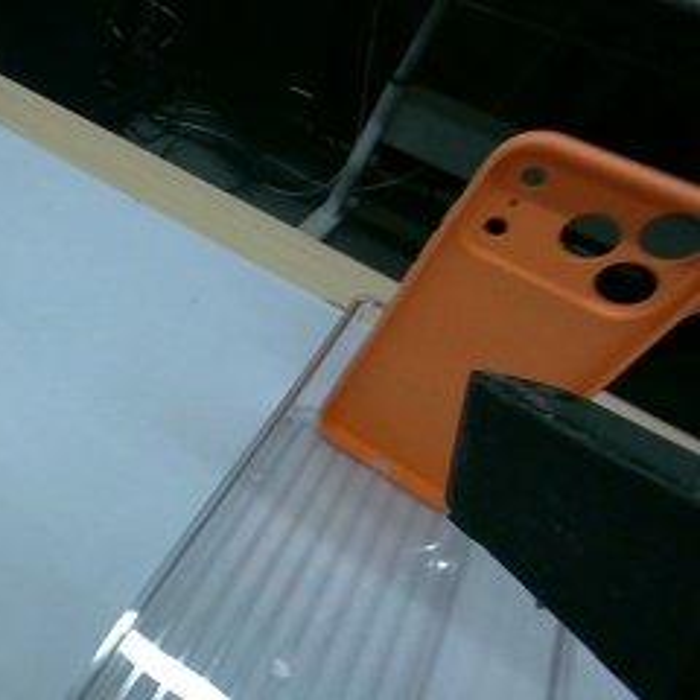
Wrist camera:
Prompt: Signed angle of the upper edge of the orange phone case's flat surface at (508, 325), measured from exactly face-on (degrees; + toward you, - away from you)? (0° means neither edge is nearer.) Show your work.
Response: Normal (right, down, forward): x=-0.29, y=0.43, z=-0.86
Result: 24

